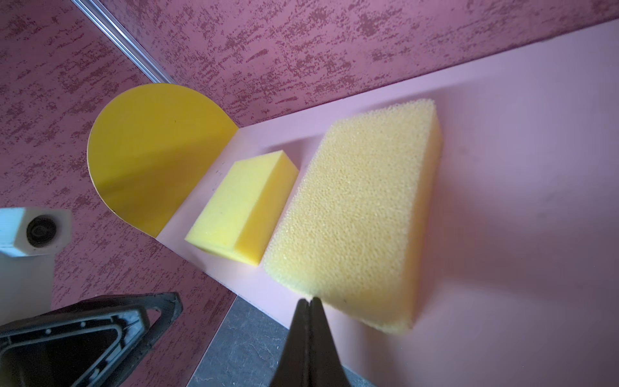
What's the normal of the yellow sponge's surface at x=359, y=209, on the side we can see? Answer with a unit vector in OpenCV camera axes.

[-0.50, -0.59, -0.64]

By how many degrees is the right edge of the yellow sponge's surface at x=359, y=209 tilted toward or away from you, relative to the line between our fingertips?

toward by 31 degrees

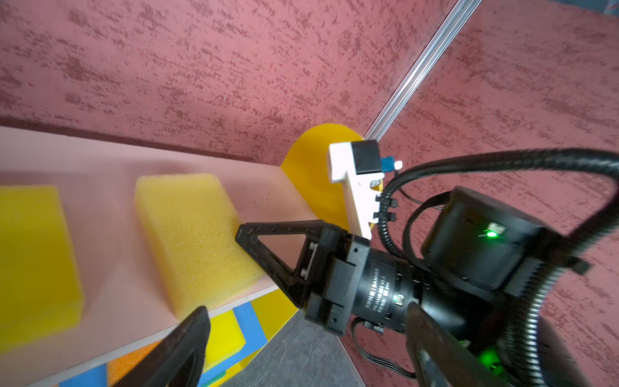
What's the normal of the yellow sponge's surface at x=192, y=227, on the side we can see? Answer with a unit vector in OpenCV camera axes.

[0.57, -0.69, -0.45]

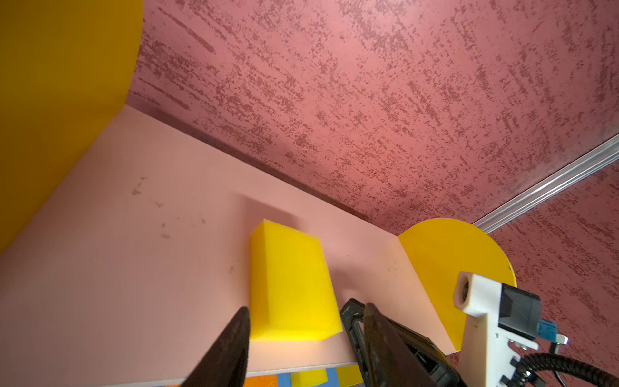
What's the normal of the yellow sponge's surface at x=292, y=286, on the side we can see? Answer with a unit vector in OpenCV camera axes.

[0.62, -0.61, -0.49]

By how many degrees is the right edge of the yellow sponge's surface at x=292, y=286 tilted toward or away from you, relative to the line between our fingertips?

away by 38 degrees

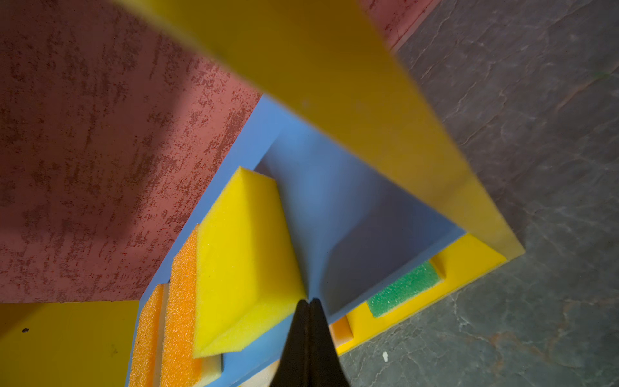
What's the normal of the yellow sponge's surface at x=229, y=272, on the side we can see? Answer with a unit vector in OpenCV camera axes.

[-0.69, -0.26, -0.68]

